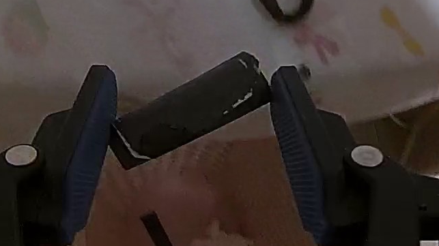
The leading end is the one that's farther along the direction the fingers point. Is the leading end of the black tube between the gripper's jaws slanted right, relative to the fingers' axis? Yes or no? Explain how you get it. Ends: right 264,71; left 113,151
Axis, left to right (right, down, forward): [0.85, -0.49, 0.18]
Fingers: [-0.07, -0.60, 0.80]
Result: Yes.
